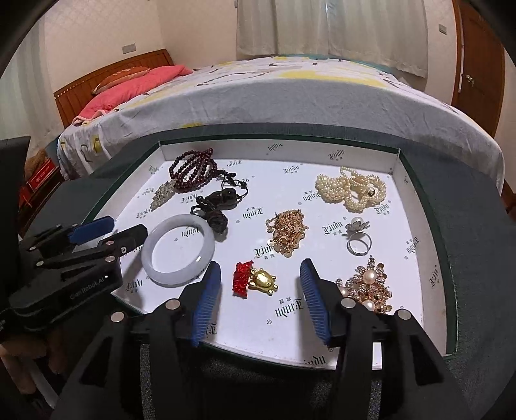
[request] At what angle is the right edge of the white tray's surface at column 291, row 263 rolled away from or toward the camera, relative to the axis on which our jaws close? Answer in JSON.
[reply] {"direction": "toward", "degrees": 7}
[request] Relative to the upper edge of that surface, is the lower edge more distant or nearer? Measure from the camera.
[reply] Nearer.
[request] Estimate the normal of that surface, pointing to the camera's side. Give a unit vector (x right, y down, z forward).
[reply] [-0.12, -0.69, -0.72]
